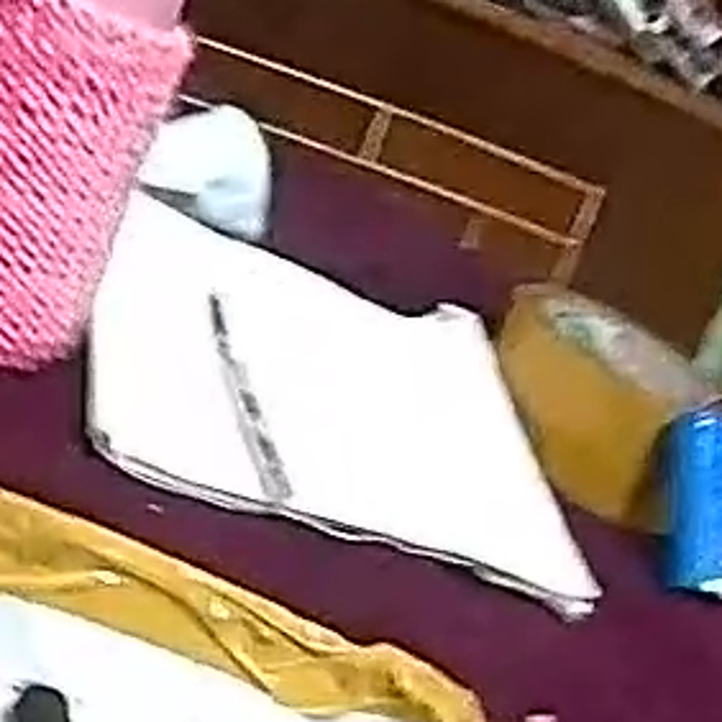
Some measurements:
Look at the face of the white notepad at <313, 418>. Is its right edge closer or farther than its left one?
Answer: Farther
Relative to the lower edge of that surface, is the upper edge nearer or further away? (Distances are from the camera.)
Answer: Further away
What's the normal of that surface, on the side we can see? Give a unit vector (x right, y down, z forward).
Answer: [0.43, -0.82, -0.38]
